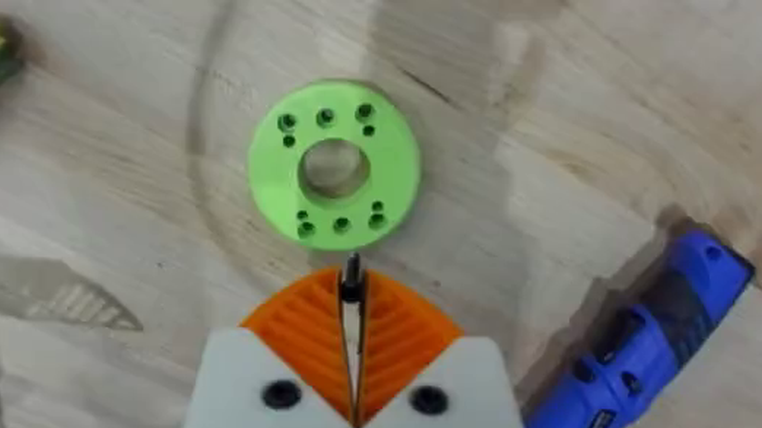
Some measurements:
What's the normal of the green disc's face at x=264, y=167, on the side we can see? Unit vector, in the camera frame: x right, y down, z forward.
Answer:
(0.06, 0.36, -0.93)
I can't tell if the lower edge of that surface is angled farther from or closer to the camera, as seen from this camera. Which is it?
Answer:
Farther.
